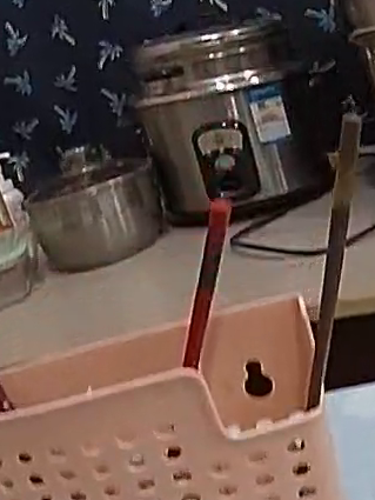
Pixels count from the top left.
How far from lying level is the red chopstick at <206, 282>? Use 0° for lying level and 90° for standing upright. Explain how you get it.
Ends: upper <223, 197>; lower <189, 368>
Axis, lower to upper (right, down, forward): x=0.17, y=-0.91, z=-0.37
Up: x=-0.30, y=-0.92, z=-0.26
Result: 63 degrees
